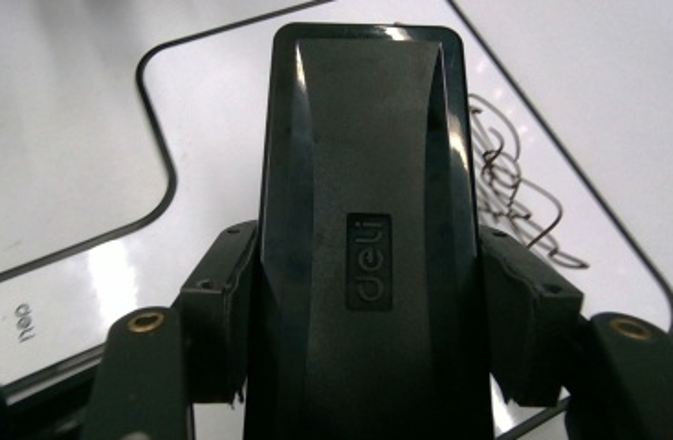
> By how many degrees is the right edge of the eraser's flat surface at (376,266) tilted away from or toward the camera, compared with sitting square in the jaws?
1° toward.
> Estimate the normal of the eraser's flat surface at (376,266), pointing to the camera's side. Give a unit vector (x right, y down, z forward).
x=0.02, y=-0.18, z=-0.98
